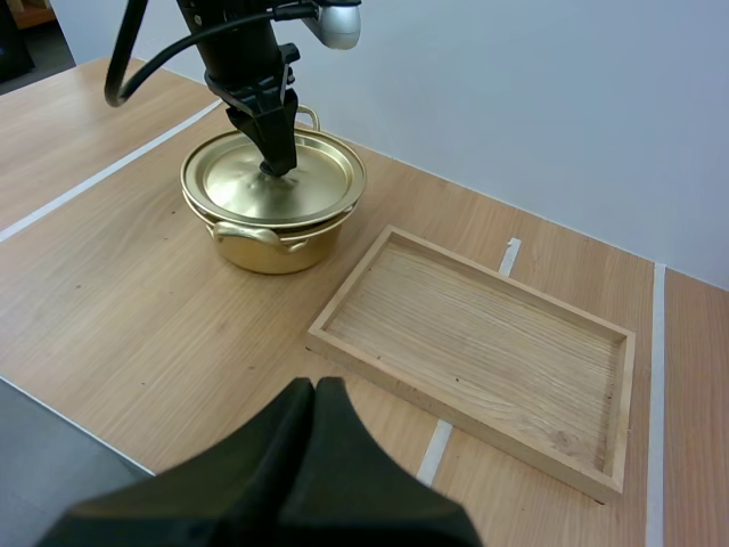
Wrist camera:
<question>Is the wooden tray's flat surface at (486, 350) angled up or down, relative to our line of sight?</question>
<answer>Up.</answer>
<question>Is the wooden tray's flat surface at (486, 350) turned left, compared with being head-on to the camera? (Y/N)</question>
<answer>N</answer>
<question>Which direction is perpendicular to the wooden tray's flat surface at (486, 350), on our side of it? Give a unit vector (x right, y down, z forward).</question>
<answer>(0.12, -0.65, -0.75)</answer>
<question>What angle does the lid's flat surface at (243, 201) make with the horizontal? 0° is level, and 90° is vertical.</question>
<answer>2 deg.</answer>
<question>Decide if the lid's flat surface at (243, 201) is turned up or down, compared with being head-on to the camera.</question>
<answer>Up.</answer>
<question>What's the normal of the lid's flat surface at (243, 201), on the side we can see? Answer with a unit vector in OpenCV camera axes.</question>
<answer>(0.08, -0.65, -0.76)</answer>
